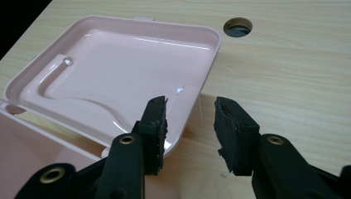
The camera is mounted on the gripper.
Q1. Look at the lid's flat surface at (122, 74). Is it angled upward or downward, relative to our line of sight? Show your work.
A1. Normal (right, down, forward): x=-0.19, y=-0.49, z=-0.85
Result: up

